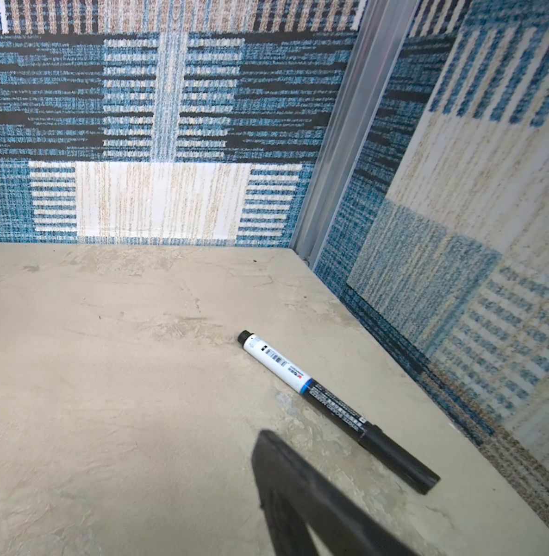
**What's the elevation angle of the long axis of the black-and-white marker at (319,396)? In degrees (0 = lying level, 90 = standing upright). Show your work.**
Ends: right (434,487); left (240,333)
Axis, left to right (right, down, forward): (0.79, 0.49, -0.38)
Up: (0.26, -0.84, -0.47)
Result: 1°

